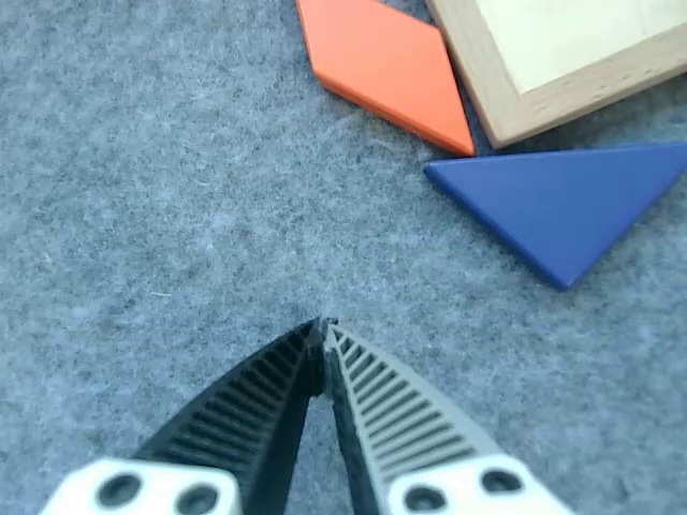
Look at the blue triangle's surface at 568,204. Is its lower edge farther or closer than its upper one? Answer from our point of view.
closer
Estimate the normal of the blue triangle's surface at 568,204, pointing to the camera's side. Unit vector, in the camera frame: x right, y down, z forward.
(-0.18, -0.07, -0.98)
